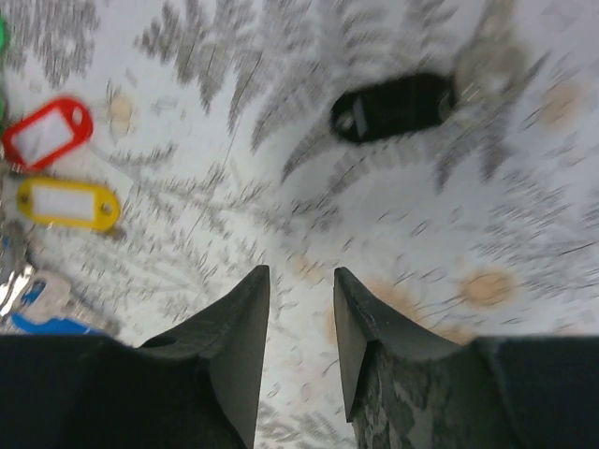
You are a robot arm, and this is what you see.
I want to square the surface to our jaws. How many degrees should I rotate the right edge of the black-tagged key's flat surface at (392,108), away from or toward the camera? Turn it 8 deg away from the camera.
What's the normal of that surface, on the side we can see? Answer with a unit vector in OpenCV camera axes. [-0.16, 0.34, -0.93]
